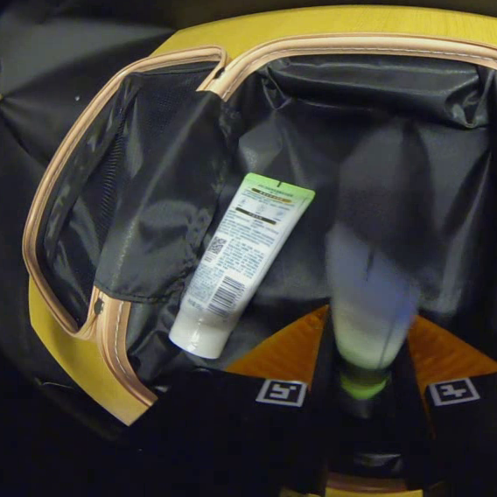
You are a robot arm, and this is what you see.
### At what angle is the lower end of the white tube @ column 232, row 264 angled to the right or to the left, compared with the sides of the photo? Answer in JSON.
{"direction": "left", "degrees": 27}

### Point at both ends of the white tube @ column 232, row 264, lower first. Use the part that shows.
column 191, row 354 and column 283, row 175

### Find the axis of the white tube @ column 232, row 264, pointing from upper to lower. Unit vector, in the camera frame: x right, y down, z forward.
x=-0.43, y=0.89, z=-0.14

